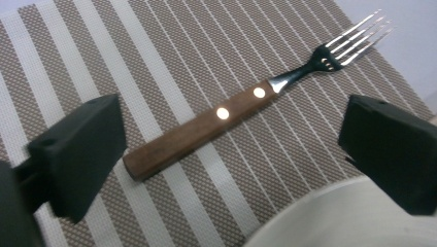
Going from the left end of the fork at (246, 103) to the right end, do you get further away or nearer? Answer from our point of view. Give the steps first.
Ends: right (389, 21); left (128, 171)
Axis, left to right (right, down, forward): (0.81, -0.47, 0.34)
Result: Further away.
